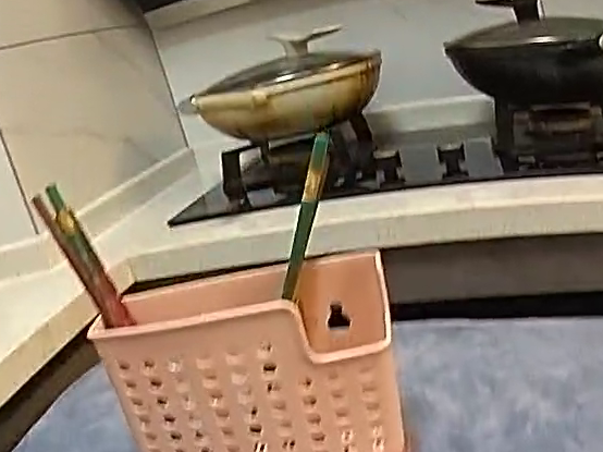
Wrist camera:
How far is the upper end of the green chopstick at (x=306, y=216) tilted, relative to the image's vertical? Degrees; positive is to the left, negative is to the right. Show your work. Ends: upper (x=326, y=132); lower (x=286, y=300)
Result: -13
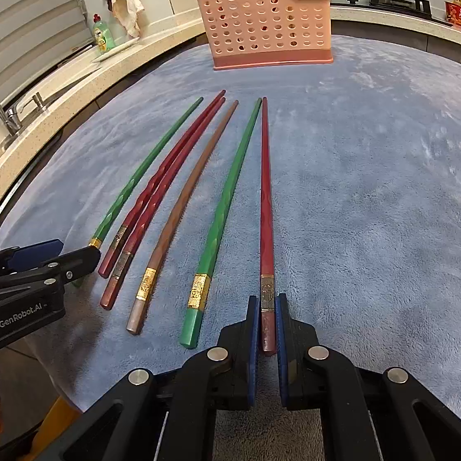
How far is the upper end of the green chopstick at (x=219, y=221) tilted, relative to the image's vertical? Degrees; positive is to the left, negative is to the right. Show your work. Ends: upper (x=260, y=98); lower (x=186, y=347)
Result: -17
